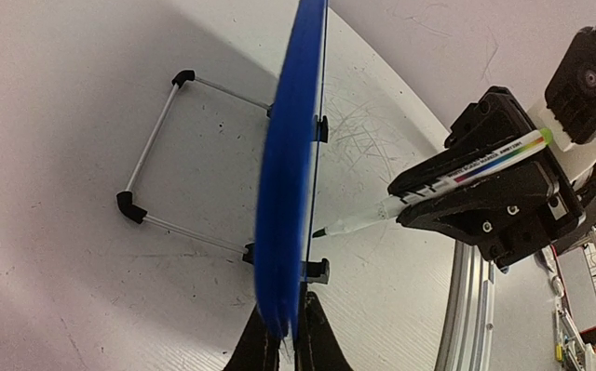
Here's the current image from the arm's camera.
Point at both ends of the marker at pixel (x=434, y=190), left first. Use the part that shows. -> (x=313, y=236) and (x=551, y=132)
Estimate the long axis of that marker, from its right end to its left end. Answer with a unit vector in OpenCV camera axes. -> [-0.93, 0.34, 0.14]
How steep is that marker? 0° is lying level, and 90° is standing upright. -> 51°.
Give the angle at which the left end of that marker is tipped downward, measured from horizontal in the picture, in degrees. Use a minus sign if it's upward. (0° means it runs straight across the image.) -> 24
